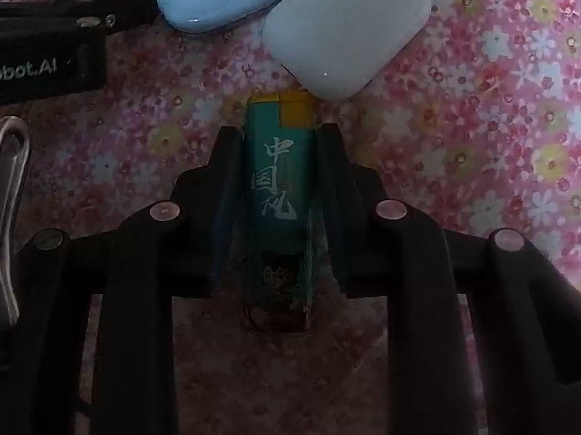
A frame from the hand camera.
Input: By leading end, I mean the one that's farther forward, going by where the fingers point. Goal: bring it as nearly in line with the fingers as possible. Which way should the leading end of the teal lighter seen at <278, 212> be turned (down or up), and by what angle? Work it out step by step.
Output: Ends: upper <278, 89>; lower <279, 332>
Axis, lower to upper (right, down, forward): [-0.01, -1.00, 0.03]
Fingers: [-0.02, -0.66, 0.75]
Result: turn it down by 47 degrees
